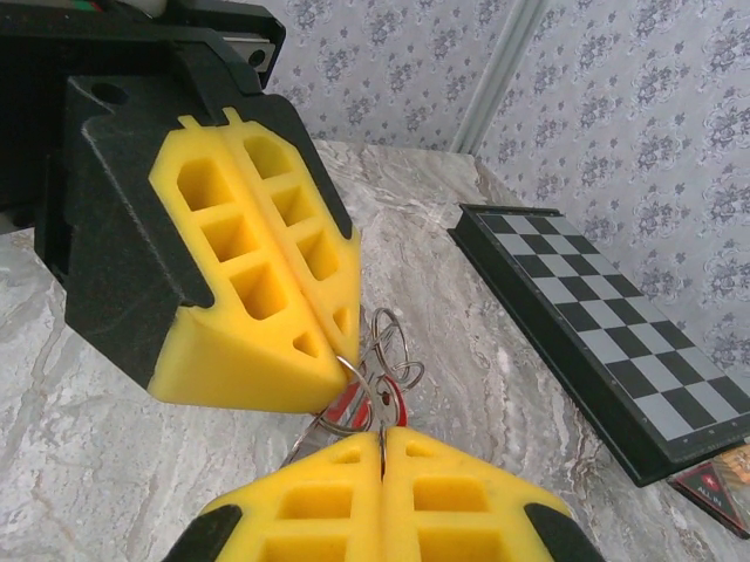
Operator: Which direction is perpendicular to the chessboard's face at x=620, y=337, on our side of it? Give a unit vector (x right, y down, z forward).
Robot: x=0.29, y=-0.73, z=-0.62
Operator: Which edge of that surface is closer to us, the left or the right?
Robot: The left edge.
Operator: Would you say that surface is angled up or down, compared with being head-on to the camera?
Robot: Up.
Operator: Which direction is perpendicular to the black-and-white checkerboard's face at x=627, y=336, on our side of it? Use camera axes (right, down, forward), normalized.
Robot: x=0.29, y=-0.73, z=-0.62
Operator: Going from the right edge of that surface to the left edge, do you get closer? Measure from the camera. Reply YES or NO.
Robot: YES
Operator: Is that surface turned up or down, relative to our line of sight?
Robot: Up.
